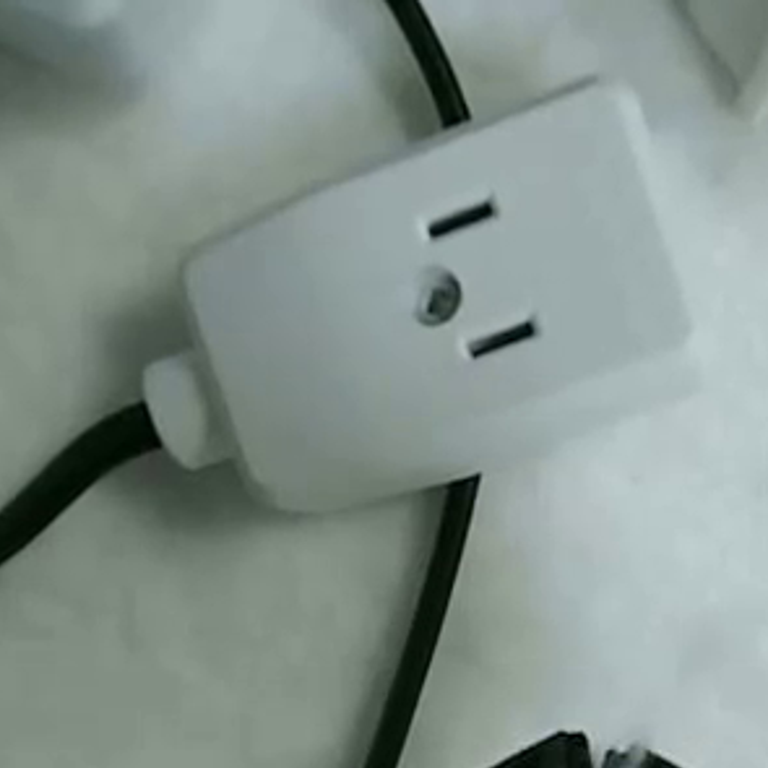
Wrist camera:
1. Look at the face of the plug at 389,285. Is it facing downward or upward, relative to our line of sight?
up
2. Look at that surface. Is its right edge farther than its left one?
no
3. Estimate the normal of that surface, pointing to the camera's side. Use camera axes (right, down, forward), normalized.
[-0.27, -0.13, -0.95]
